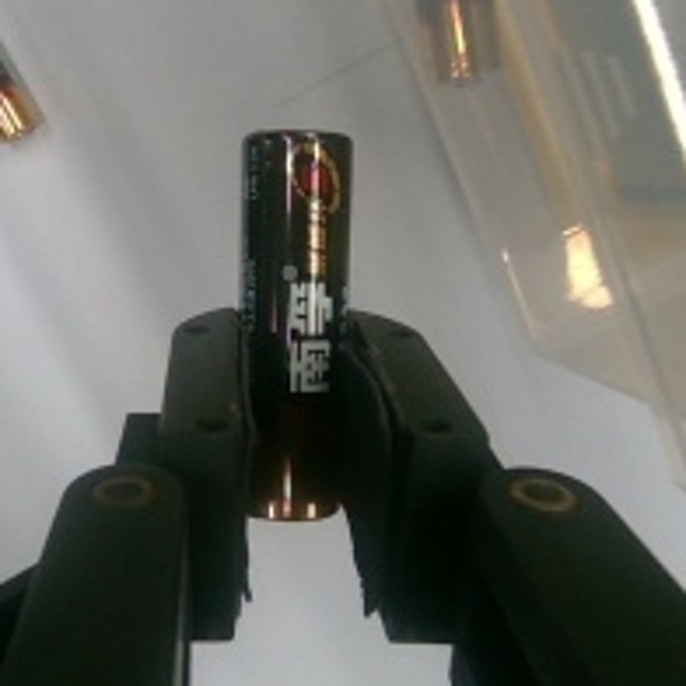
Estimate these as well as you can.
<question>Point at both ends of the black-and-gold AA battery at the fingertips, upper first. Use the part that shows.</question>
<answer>x=297, y=130 and x=296, y=519</answer>
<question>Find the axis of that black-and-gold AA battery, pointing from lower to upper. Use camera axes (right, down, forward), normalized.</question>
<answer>x=0.01, y=-0.99, z=-0.12</answer>
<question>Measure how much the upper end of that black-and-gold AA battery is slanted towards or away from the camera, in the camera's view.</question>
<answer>6 degrees towards</answer>
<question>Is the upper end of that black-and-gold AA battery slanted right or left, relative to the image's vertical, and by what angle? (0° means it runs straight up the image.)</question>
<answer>0 degrees</answer>
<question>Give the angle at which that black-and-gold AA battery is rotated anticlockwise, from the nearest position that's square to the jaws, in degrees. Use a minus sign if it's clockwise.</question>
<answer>1</answer>
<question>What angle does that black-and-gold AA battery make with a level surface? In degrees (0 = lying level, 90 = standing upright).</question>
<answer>3 degrees</answer>
